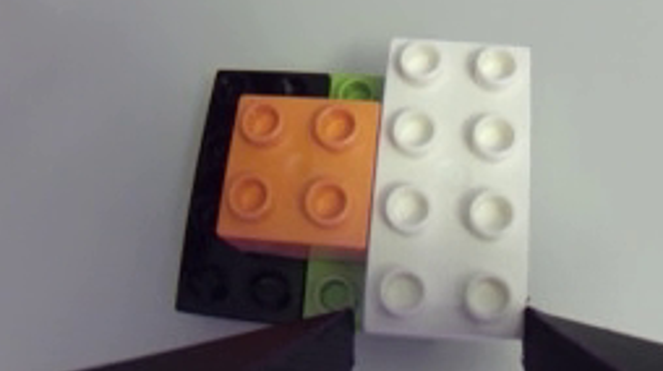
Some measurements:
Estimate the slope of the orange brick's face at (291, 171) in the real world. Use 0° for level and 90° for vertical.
0 deg.
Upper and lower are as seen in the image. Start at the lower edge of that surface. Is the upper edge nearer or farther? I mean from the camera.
Farther.
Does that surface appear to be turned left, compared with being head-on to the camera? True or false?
True.
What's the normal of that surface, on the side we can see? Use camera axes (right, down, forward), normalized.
[-0.16, -0.28, -0.95]
